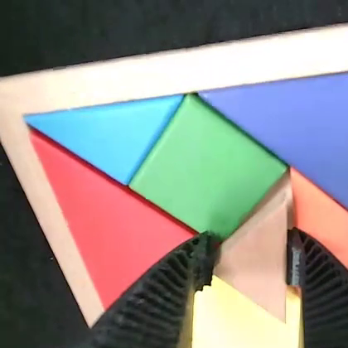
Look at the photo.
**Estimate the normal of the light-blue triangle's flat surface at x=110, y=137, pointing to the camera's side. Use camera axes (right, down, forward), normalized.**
x=-0.21, y=0.42, z=-0.88

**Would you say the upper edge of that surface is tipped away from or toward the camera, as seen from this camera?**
toward the camera

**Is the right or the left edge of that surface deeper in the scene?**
the left edge

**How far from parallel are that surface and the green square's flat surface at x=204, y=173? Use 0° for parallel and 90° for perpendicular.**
1 degree

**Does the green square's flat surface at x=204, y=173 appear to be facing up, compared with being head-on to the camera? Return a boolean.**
false

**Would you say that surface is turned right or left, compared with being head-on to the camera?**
left

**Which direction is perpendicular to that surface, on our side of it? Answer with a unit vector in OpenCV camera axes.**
x=-0.23, y=0.41, z=-0.88

